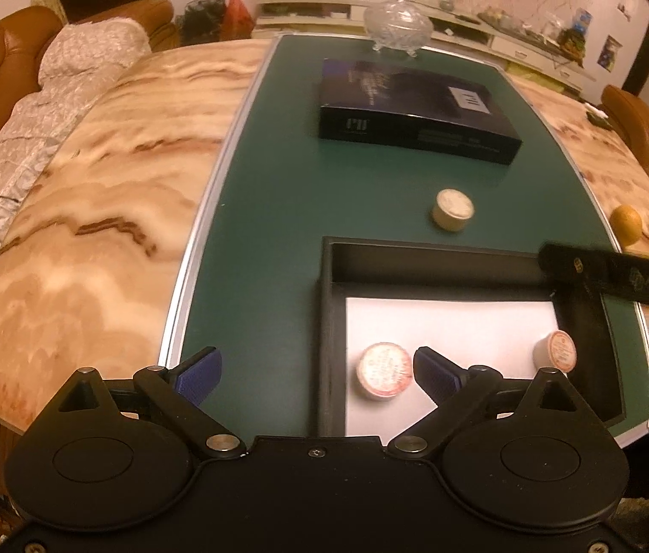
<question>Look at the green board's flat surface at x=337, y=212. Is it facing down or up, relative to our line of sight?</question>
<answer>Up.</answer>
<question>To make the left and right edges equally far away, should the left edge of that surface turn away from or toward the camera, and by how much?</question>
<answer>Turn it away from the camera by 7 degrees.</answer>
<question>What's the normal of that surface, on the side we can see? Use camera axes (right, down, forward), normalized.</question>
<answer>(0.06, -0.49, -0.87)</answer>
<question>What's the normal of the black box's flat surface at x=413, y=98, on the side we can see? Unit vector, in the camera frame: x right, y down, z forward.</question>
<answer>(0.06, -0.48, -0.88)</answer>
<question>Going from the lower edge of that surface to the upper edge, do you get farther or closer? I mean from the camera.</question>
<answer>Farther.</answer>
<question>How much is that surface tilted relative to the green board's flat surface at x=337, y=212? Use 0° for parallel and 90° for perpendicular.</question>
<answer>1 degree.</answer>
